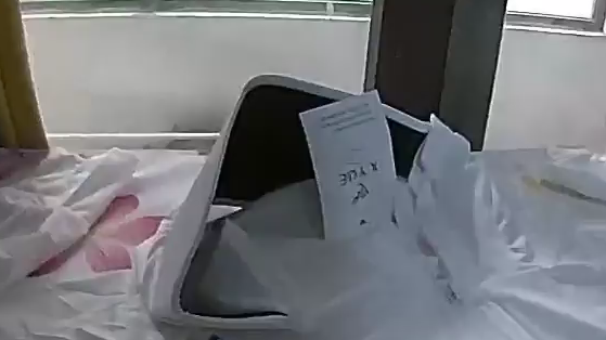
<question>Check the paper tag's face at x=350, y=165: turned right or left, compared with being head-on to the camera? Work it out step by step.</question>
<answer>Normal (right, down, forward): (0.53, 0.00, -0.85)
Result: right</answer>
